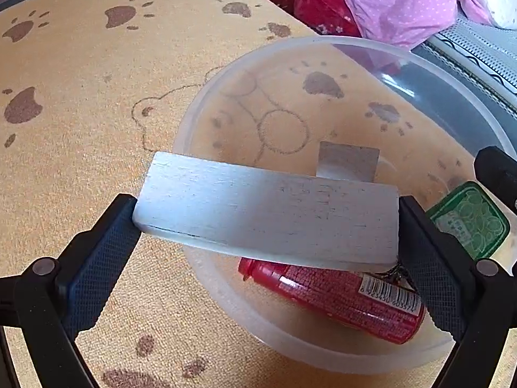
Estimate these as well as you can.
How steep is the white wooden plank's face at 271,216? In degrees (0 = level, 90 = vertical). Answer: 6°
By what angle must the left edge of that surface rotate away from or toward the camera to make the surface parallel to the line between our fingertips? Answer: Turn it 1° toward the camera
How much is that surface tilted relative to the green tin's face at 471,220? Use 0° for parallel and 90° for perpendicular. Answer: 5°
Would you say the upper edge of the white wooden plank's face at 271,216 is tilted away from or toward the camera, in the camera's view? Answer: Away
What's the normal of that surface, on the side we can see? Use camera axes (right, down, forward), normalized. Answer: [-0.02, -0.39, -0.92]
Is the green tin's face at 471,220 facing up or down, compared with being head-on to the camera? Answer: Up
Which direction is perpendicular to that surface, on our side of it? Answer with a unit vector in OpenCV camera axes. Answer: [0.02, -0.46, -0.89]
